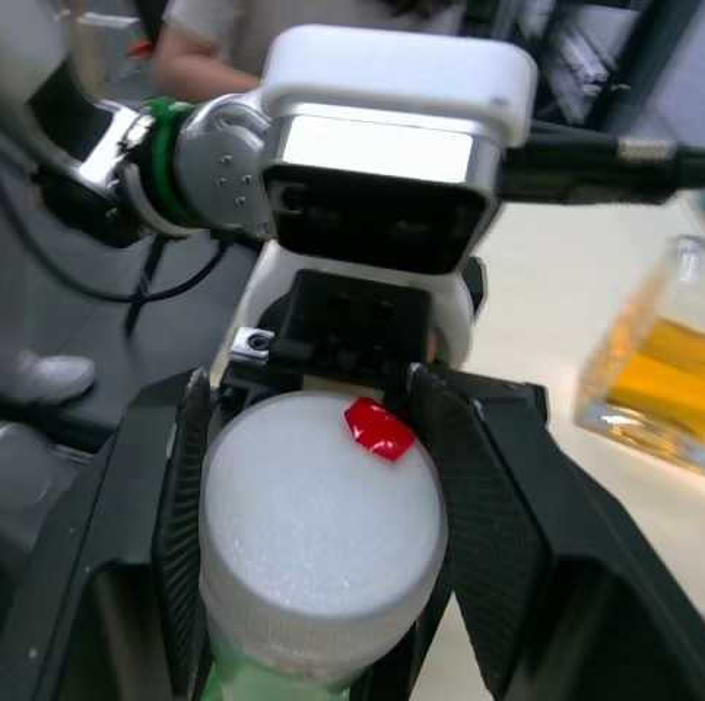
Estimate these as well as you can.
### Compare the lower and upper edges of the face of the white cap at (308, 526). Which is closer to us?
The lower edge

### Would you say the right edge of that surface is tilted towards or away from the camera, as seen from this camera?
Away from the camera

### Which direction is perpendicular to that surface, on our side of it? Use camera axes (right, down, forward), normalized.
(0.19, -0.66, -0.72)

